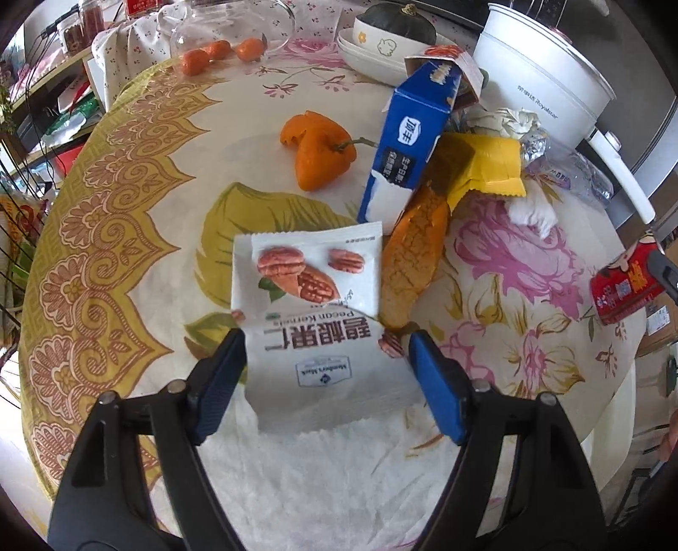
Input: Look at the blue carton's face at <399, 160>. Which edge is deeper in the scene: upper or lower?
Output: the lower edge
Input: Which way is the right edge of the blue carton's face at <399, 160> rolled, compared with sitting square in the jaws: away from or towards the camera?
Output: towards the camera
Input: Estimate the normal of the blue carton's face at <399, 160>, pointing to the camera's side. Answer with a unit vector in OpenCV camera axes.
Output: [-0.41, 0.79, -0.46]
